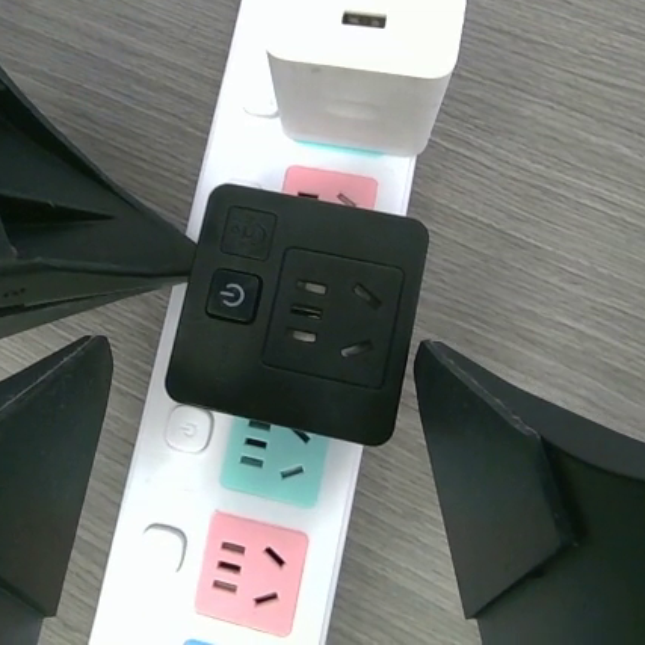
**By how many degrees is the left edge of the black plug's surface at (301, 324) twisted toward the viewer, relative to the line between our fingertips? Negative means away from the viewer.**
-5

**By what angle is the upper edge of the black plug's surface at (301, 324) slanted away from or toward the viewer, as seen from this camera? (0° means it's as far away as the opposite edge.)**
4° away

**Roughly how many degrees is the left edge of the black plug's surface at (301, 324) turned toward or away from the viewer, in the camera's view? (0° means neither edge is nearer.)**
2° away

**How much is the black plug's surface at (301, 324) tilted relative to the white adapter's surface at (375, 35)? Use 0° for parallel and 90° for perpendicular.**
2°

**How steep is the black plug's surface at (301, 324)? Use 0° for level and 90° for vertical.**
1°

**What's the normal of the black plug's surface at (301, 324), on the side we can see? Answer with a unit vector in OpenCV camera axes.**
(-0.01, -0.08, -1.00)

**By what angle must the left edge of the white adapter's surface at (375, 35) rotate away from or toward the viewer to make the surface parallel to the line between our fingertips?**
turn it 7° toward the viewer

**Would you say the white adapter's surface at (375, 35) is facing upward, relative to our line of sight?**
yes

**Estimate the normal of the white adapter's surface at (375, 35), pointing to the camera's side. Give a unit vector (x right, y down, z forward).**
(-0.03, -0.09, -1.00)

